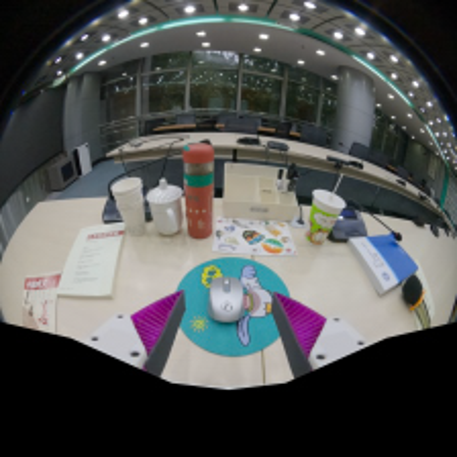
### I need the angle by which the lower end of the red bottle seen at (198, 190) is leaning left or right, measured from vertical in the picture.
Right by 1 degree.

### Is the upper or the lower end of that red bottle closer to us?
Upper.

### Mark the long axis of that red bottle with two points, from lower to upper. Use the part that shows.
(200, 237) and (199, 143)

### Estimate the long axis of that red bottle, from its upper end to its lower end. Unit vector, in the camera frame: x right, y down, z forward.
[-0.06, 0.83, 0.56]

